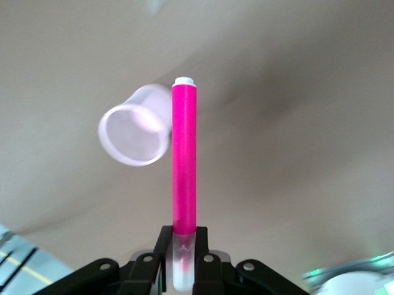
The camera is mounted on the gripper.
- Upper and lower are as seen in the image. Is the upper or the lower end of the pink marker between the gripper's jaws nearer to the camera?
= Upper
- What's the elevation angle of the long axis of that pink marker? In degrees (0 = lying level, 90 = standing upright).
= 26°
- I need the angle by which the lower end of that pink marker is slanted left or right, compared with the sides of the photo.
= 1° right
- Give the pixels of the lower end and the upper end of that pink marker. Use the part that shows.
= column 185, row 235 and column 183, row 77
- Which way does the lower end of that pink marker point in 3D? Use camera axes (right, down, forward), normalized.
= x=0.00, y=0.99, z=0.12
